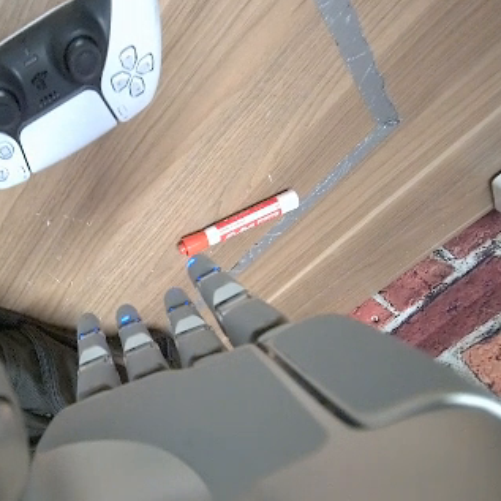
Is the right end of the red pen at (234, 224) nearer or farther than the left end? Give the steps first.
Ends: right (297, 195); left (179, 250)
Axis, left to right (right, down, forward): [0.88, -0.38, 0.29]
Result: Farther.

